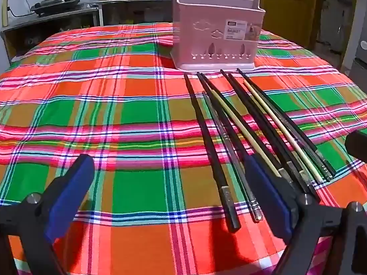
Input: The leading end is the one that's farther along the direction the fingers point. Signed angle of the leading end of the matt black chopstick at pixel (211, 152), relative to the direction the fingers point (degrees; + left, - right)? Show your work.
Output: Ends: upper (184, 73); lower (235, 232)
Axis, lower to upper (right, down, forward): x=-0.15, y=-0.70, z=0.70
Fingers: x=-0.08, y=-0.44, z=0.90
Result: 5
